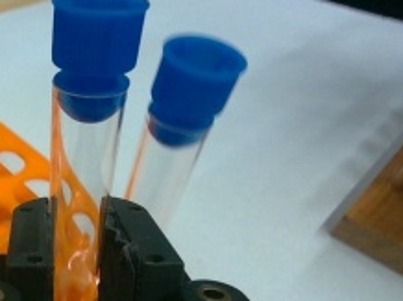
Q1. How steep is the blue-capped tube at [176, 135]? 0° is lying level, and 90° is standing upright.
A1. 86 degrees

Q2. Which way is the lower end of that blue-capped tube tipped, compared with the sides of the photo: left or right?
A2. left

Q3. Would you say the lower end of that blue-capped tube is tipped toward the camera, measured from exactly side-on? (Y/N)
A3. N

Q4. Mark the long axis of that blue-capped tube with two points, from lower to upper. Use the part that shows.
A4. [145, 221] and [211, 37]

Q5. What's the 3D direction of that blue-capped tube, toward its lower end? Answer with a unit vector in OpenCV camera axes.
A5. [-0.29, 0.74, 0.61]

